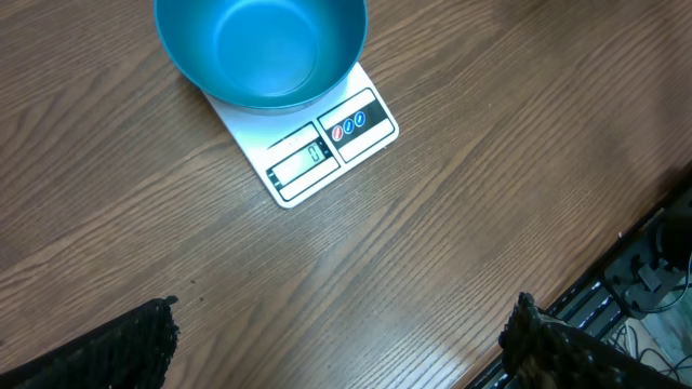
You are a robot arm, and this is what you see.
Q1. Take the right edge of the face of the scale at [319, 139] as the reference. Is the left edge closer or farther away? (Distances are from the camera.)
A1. closer

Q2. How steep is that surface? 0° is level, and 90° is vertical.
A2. 6°

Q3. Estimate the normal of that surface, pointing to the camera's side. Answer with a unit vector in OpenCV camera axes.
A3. x=0.22, y=-0.03, z=-0.98

